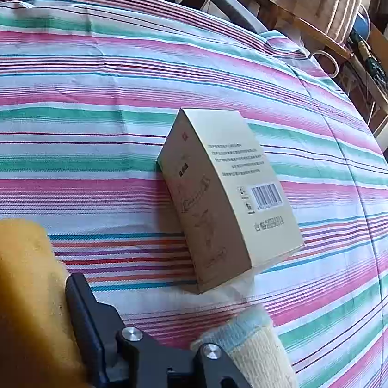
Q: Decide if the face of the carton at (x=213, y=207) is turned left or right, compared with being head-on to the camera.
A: left
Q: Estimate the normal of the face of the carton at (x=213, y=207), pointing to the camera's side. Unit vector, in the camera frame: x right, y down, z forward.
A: (-0.80, 0.11, -0.59)
